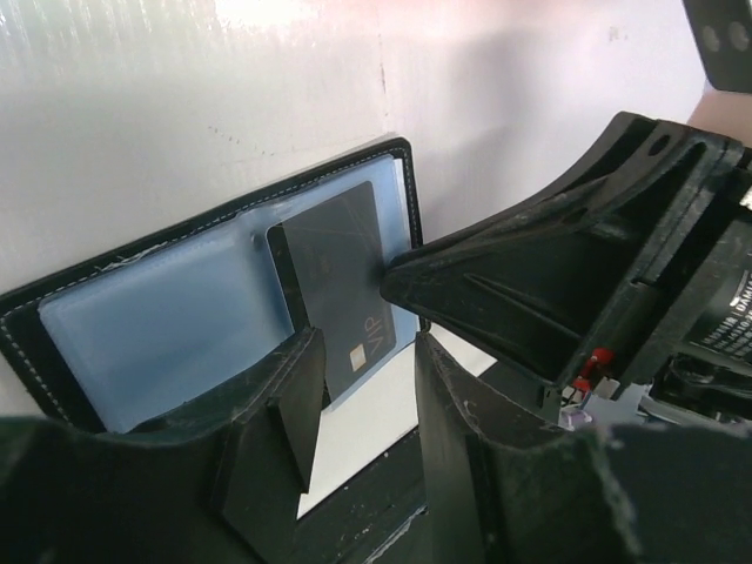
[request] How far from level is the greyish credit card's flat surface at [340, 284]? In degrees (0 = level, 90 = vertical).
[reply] 1 degree
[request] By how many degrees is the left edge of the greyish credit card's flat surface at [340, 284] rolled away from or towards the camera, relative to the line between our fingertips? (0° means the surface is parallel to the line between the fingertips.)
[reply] Towards by 45 degrees
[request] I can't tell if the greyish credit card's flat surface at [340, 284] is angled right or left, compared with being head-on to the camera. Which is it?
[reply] Right
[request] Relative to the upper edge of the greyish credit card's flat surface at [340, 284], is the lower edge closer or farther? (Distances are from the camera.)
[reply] Farther
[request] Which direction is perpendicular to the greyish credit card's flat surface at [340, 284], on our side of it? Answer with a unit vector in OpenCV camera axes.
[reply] [0.69, 0.24, -0.68]
